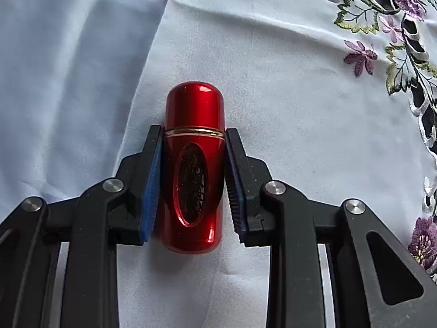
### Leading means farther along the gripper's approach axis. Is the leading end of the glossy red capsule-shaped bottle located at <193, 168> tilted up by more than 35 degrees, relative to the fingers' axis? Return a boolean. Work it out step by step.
Ends: upper <196, 81>; lower <189, 253>
Axis, lower to upper (right, down, forward): [0.02, -1.00, 0.01]
Fingers: [-0.09, -0.59, 0.80]
Result: True

